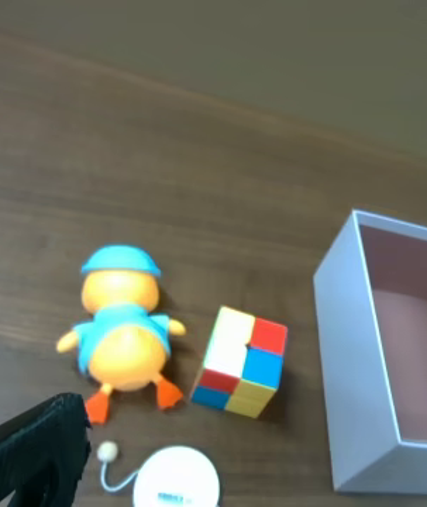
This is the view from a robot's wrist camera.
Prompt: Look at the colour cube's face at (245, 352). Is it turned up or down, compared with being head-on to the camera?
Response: Up.

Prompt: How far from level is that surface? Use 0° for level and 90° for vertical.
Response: 1°.

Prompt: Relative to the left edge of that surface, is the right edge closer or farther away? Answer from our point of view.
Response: Farther away.

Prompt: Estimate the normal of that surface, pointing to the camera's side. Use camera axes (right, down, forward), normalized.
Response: [0.22, -0.63, -0.75]

